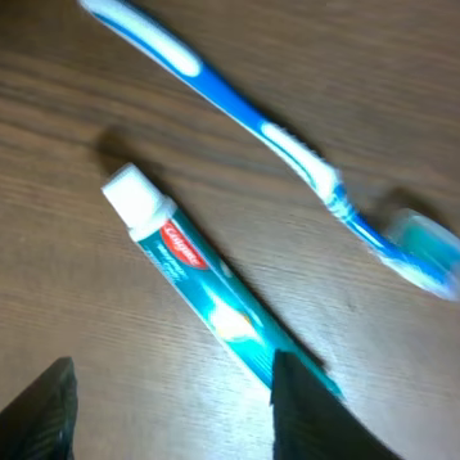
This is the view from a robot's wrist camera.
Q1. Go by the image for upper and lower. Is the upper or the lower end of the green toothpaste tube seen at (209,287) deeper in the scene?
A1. Lower

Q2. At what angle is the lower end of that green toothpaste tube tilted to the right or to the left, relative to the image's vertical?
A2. Right by 40°

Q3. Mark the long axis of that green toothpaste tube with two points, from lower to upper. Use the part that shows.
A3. (316,415) and (115,174)

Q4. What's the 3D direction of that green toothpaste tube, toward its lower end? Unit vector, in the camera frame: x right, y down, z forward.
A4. [0.56, 0.73, 0.39]

